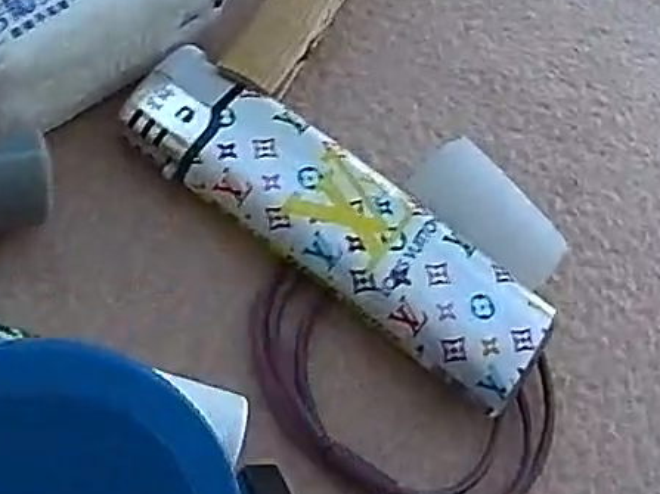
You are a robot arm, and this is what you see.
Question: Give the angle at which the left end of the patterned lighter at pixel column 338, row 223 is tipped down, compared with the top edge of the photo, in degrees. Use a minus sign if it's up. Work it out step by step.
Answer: Ends: left column 140, row 80; right column 528, row 373
Result: -37

